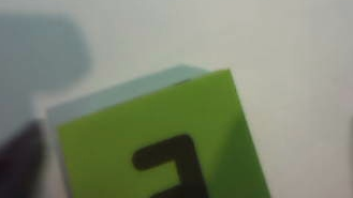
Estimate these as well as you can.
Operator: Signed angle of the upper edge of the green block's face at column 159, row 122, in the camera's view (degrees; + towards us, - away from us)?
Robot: 3
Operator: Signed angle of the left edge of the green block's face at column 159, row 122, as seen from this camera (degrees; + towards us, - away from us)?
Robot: 1
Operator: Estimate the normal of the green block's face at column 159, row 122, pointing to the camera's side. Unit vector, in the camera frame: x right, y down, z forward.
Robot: [0.04, 0.01, -1.00]
